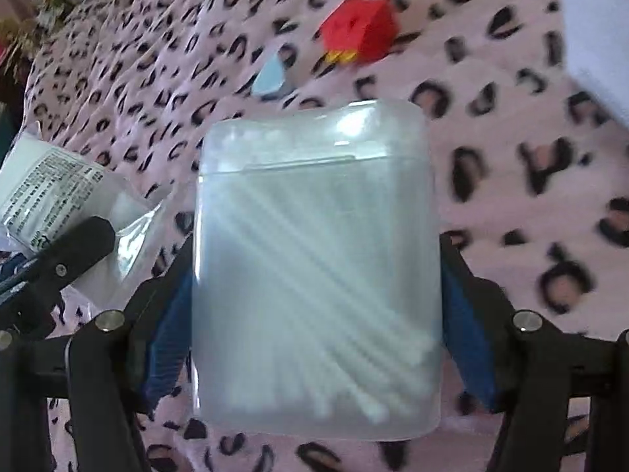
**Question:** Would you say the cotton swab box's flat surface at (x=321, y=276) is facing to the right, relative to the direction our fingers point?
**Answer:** no

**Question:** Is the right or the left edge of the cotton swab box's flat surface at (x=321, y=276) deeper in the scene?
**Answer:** left

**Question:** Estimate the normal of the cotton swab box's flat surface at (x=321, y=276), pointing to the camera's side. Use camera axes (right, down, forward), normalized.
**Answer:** [-0.21, -0.02, -0.98]

